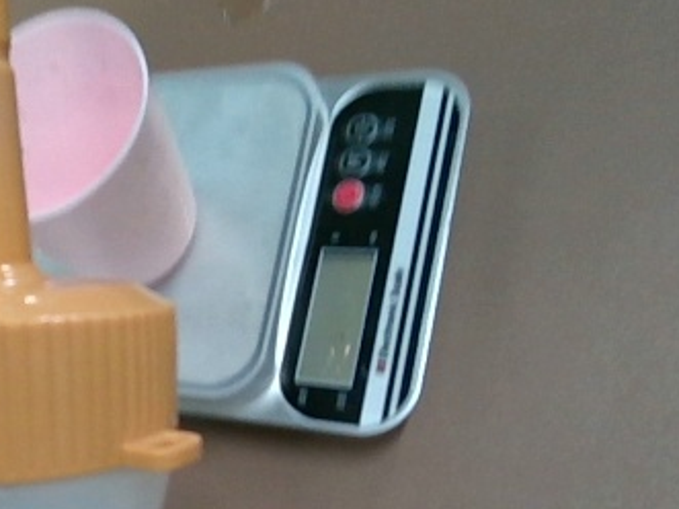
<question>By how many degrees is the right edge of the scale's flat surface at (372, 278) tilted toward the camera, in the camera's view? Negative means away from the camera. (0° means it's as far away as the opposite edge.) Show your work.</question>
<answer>Normal (right, down, forward): (-0.12, -0.42, -0.90)
Result: 5</answer>
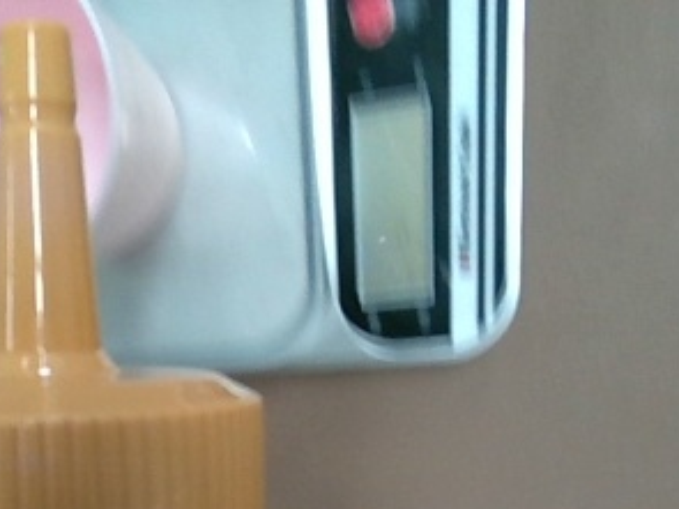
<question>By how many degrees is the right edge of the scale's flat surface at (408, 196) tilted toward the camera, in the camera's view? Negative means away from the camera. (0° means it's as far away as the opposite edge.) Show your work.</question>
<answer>Normal (right, down, forward): (-0.07, 0.02, -1.00)
Result: 0</answer>
